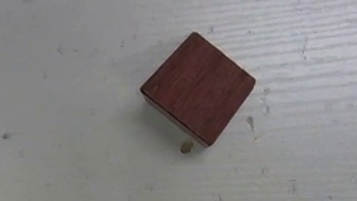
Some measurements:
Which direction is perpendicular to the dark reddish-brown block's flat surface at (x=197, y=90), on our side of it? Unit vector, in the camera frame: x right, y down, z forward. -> x=0.41, y=-0.62, z=-0.67
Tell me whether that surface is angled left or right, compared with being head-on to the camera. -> right
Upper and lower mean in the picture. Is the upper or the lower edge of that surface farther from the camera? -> the upper edge
